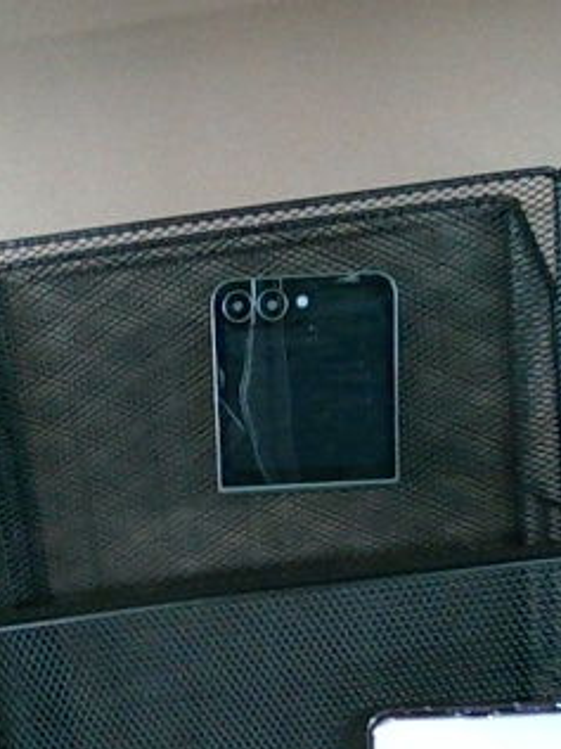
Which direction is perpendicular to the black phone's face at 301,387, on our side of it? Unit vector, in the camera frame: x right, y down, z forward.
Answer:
[0.10, 0.02, -0.99]
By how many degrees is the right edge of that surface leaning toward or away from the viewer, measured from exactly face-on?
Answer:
Away by 7 degrees
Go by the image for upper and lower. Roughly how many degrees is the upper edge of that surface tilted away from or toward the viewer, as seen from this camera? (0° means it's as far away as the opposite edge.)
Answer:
Toward by 2 degrees
